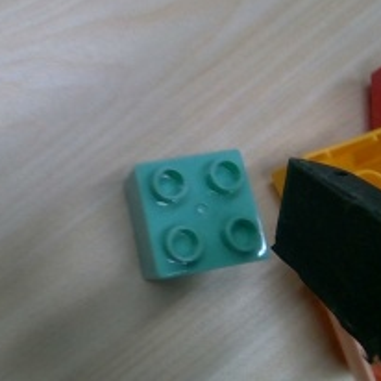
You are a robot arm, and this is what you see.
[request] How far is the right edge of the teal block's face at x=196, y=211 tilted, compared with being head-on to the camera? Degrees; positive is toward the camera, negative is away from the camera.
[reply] -11
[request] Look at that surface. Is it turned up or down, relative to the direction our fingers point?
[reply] up
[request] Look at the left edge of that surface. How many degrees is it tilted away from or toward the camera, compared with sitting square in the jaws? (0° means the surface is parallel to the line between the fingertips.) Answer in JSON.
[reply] {"direction": "away", "degrees": 5}
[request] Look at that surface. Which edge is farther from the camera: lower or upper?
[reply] upper
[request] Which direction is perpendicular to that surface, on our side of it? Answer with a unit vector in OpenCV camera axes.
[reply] (0.17, -0.22, -0.96)
